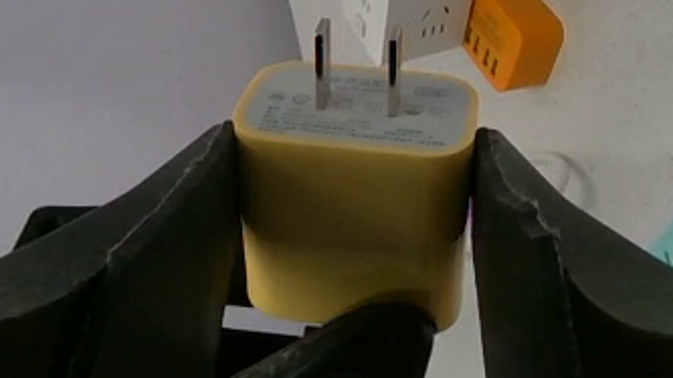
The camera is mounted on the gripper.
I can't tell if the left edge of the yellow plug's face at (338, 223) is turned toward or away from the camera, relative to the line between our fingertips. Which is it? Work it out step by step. Normal (right, down, forward): (-0.22, 0.61, -0.76)
Line between the fingertips: (1.00, 0.01, -0.07)
Result: away
